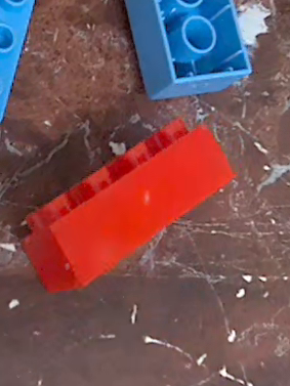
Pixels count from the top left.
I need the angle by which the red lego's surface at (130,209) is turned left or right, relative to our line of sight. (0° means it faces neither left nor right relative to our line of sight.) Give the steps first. Normal (right, down, forward): x=0.44, y=-0.20, z=-0.88
Result: 25° right
